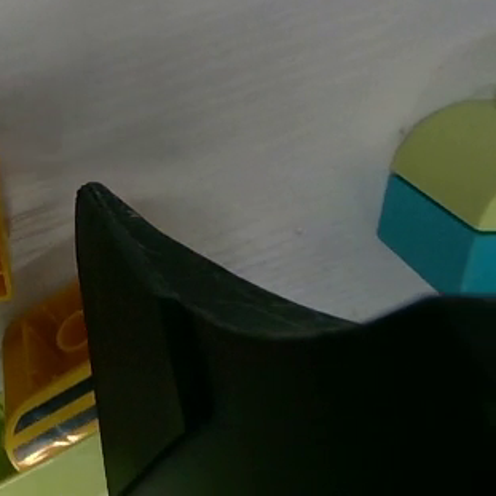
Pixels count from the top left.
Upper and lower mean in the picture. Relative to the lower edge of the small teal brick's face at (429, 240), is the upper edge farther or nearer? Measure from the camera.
Nearer
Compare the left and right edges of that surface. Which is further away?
Left
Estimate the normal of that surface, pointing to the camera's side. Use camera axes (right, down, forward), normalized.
(-0.92, 0.09, -0.39)
